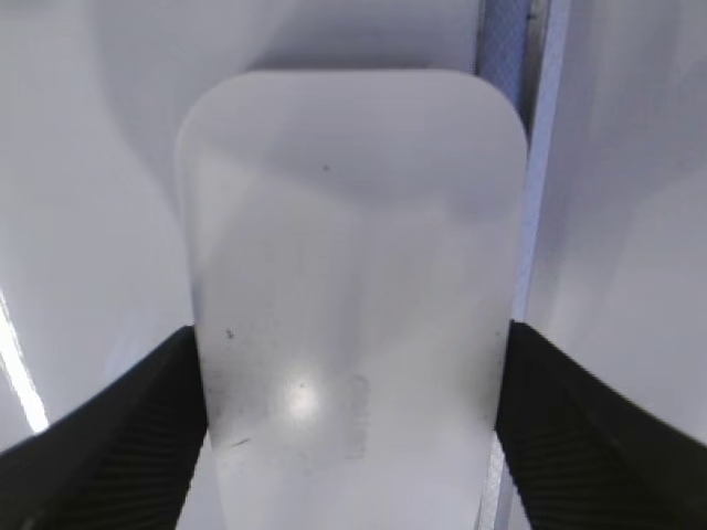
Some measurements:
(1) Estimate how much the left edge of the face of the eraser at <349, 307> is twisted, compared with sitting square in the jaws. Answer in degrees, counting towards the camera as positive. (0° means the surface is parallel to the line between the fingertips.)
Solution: 0
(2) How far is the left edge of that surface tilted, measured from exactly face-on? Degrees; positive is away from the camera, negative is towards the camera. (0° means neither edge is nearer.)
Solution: -1
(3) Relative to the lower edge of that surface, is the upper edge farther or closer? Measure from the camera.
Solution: closer
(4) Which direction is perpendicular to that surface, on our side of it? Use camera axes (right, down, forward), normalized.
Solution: (0.02, 0.35, -0.94)
